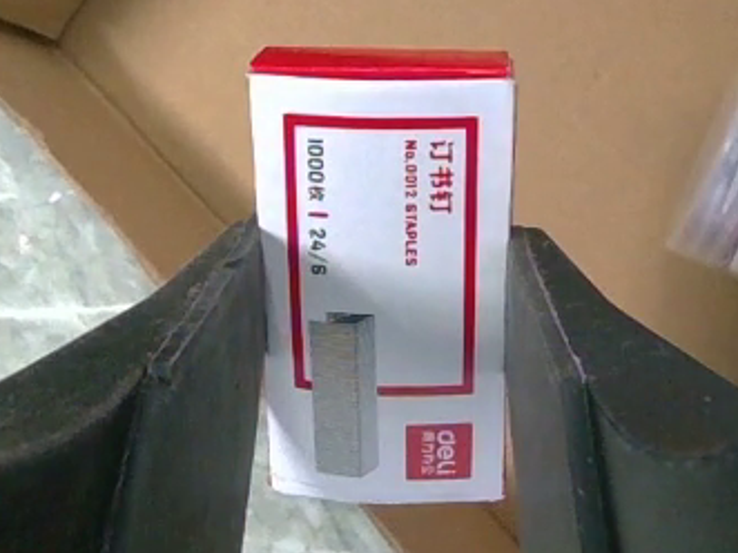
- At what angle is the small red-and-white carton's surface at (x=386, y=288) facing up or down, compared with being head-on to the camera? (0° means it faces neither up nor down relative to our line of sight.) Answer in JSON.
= {"direction": "down", "degrees": 27}
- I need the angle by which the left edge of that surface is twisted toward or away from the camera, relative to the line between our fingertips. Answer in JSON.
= {"direction": "away", "degrees": 2}
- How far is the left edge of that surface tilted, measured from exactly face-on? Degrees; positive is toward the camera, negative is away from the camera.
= -5
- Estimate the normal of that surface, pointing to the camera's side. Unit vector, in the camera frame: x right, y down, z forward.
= (-0.09, 0.44, -0.89)
